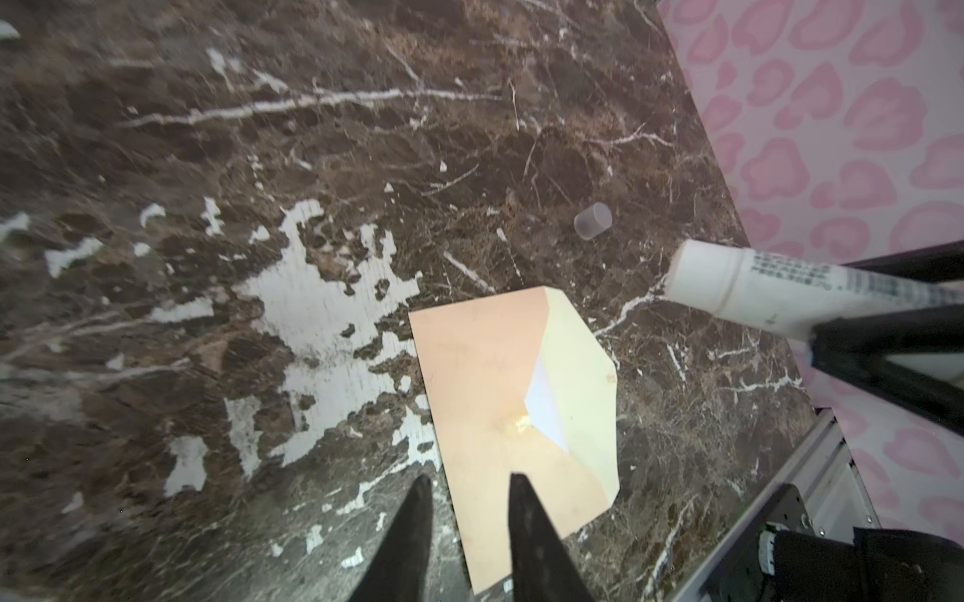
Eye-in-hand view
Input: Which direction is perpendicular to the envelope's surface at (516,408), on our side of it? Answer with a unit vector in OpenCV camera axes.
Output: x=0.51, y=-0.25, z=-0.82
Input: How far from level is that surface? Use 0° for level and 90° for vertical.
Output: 1°
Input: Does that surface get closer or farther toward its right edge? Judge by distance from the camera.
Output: Farther
